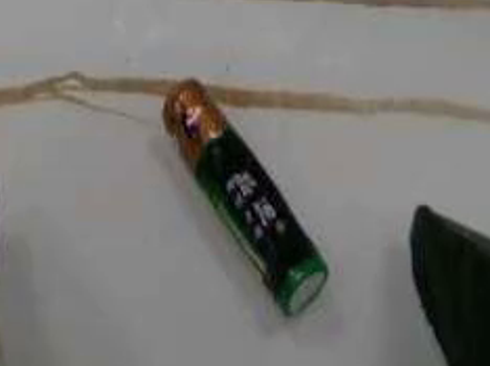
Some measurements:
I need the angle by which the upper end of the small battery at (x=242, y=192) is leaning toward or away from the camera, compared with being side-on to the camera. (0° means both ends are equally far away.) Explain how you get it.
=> Ends: upper (x=173, y=87); lower (x=312, y=299)
Axis, lower to upper (right, down, forward): (-0.57, -0.65, 0.51)
Result: Away from the camera by 31°
